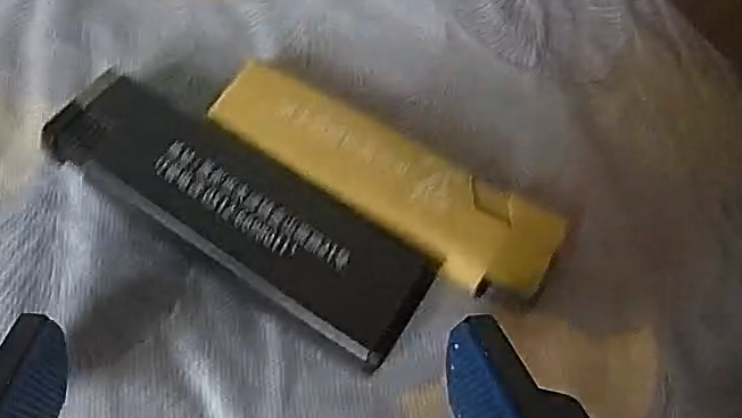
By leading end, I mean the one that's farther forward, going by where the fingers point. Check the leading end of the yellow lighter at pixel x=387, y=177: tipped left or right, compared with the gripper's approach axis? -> left
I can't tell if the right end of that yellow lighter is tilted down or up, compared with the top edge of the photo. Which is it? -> down
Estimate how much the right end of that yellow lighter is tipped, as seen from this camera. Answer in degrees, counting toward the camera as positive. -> 6
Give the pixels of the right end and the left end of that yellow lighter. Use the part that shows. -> x=548, y=275 and x=226, y=79
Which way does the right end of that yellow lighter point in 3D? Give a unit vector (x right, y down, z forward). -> x=0.85, y=0.52, z=-0.09
